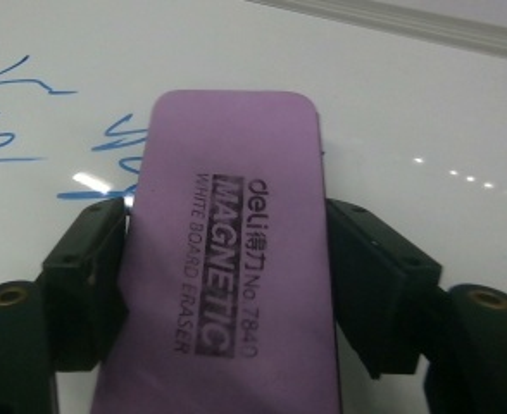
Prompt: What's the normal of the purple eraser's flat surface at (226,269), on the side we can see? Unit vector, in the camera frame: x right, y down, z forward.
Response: [0.09, -0.40, -0.91]

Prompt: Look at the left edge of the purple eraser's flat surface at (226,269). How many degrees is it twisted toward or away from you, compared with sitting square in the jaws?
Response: 5 degrees away from me

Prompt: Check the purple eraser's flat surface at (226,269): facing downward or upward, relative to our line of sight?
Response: upward

